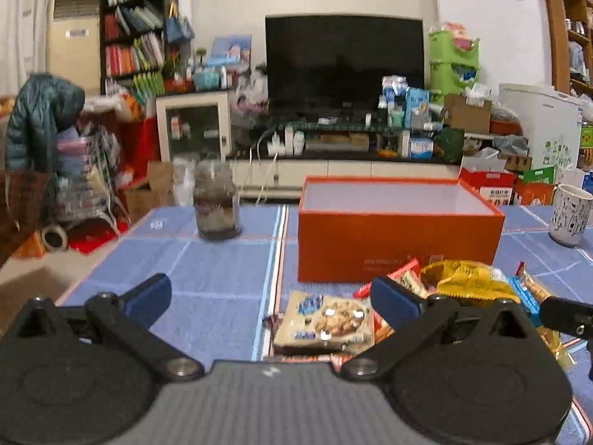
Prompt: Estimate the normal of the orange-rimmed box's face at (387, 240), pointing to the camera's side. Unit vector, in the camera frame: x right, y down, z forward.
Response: (-0.07, 0.40, -0.91)

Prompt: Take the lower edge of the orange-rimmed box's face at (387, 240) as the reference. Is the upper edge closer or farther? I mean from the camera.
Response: Closer

